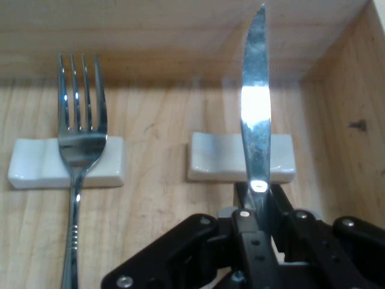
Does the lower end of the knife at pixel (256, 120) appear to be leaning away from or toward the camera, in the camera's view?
Toward
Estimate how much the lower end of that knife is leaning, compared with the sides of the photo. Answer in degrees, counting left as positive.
-1
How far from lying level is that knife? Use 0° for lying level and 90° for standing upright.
10°
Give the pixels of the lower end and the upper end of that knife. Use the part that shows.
(258, 231) and (254, 5)
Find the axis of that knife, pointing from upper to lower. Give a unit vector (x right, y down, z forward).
[-0.04, 0.95, -0.31]
